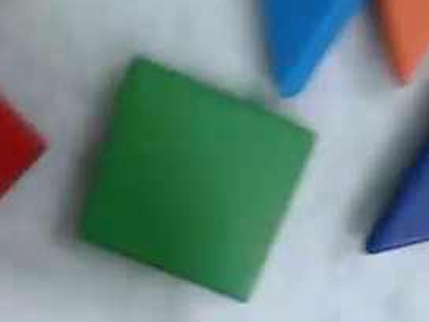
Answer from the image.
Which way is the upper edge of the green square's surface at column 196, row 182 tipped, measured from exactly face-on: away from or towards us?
towards

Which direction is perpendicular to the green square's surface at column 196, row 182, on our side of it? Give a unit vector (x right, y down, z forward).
(0.01, 0.14, -0.99)

